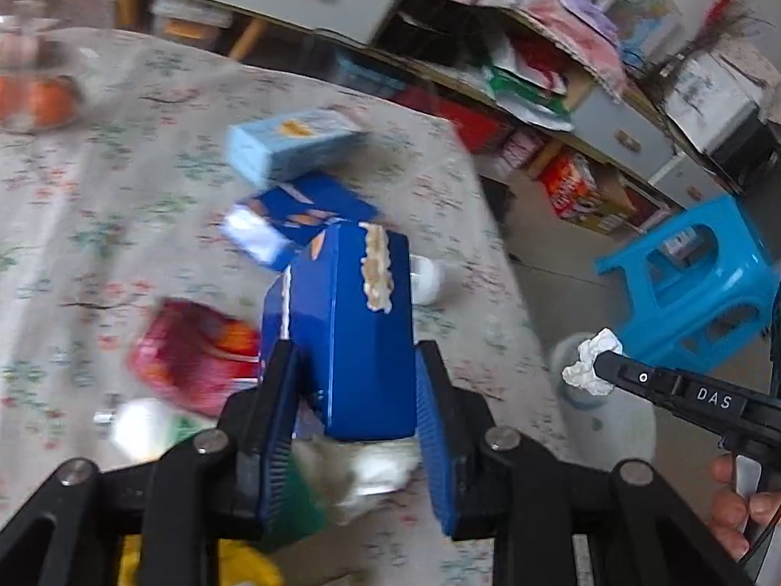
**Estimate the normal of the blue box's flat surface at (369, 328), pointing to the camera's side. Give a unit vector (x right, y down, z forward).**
[0.40, -0.34, -0.85]

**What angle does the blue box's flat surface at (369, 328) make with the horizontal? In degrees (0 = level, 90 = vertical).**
12 deg

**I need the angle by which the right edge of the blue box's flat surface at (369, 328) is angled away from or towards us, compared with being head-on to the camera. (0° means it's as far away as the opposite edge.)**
away by 22 deg

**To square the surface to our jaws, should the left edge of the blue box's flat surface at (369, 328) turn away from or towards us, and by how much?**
turn it away from us by 18 deg

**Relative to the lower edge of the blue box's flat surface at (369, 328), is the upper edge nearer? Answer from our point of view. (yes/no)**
no

